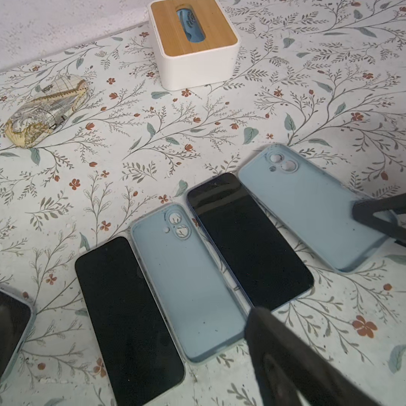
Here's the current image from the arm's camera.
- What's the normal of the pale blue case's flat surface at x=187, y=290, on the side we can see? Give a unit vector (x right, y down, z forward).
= (0.10, -0.46, -0.88)
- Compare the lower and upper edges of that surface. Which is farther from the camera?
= upper
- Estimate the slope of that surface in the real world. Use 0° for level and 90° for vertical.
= 1 degree
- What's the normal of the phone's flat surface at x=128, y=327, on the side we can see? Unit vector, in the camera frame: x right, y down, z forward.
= (0.12, -0.44, -0.89)
